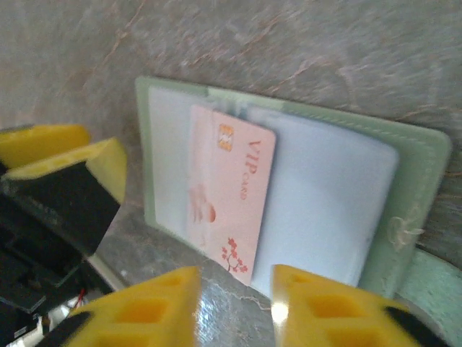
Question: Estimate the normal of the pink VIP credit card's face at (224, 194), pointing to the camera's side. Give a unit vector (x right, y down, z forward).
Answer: x=-0.69, y=0.24, z=-0.68

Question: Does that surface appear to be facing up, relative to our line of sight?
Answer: no

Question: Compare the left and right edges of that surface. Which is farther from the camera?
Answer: the left edge

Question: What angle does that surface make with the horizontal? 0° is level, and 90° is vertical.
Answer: 3°

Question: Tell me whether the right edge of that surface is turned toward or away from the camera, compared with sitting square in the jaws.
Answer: toward

